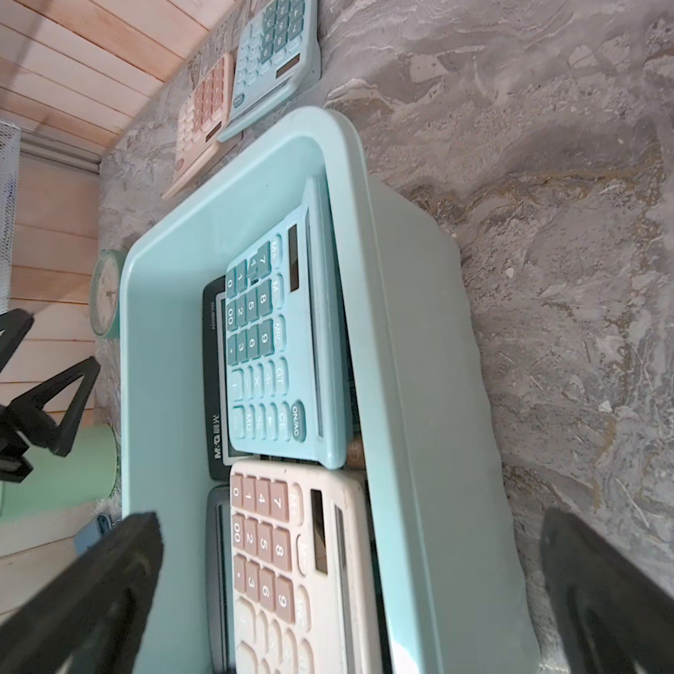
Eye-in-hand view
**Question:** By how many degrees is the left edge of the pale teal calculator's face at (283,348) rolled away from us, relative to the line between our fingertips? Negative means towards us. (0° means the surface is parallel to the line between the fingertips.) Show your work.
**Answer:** Normal (right, down, forward): [-0.80, 0.02, -0.60]
Line between the fingertips: [1.00, 0.01, -0.05]
Result: 51

